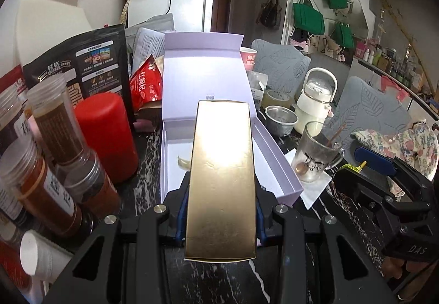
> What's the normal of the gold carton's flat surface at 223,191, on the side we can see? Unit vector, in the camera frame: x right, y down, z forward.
[0.08, -0.42, -0.91]
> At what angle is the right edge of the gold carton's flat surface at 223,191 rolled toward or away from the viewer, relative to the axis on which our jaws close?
away by 3°
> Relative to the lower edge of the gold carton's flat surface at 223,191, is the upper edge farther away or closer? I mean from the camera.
farther away
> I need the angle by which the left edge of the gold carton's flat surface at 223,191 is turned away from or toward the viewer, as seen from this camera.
toward by 6°
